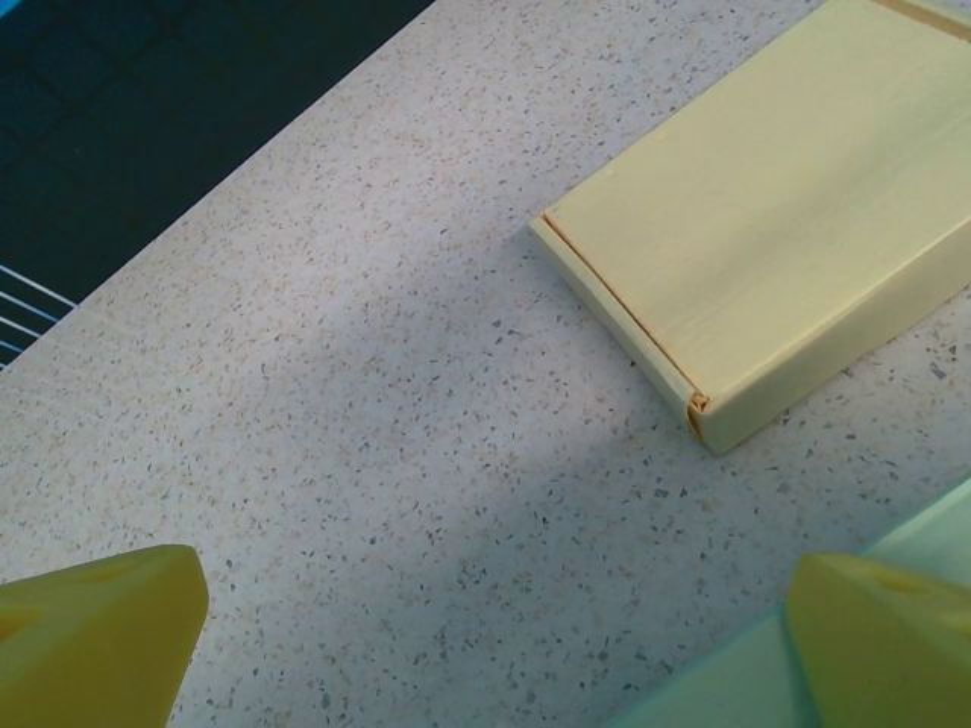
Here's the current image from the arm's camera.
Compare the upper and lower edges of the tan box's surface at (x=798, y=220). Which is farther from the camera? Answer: upper
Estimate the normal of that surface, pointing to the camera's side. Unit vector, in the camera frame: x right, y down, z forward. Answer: (-0.40, -0.39, -0.83)
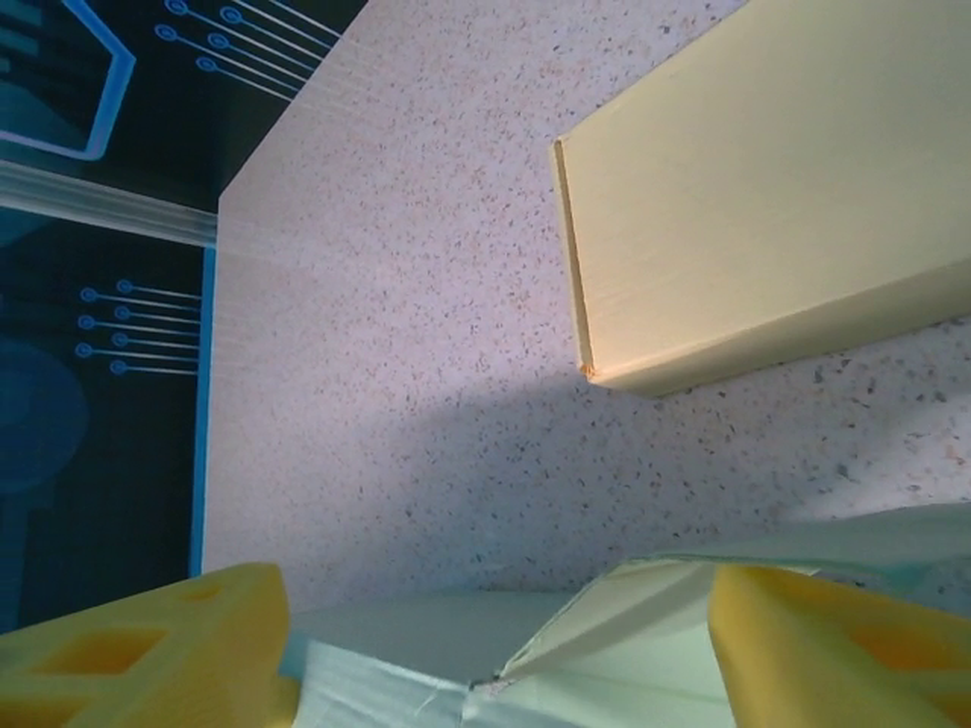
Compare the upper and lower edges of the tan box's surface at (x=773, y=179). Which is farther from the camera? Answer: upper
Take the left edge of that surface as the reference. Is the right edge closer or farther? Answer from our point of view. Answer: closer
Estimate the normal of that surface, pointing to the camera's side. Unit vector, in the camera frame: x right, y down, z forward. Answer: (-0.77, -0.08, -0.63)
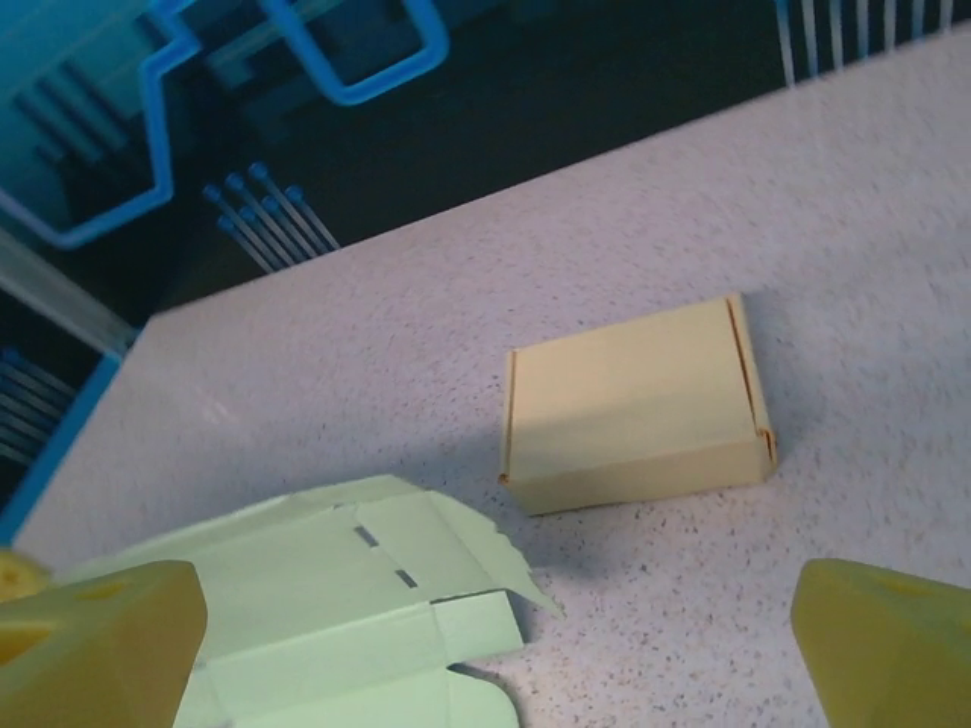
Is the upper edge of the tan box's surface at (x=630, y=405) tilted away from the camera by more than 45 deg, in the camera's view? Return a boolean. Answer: false
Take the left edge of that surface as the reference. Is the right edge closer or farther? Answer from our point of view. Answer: closer
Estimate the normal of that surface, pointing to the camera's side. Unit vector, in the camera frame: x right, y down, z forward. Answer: (-0.47, -0.57, -0.67)
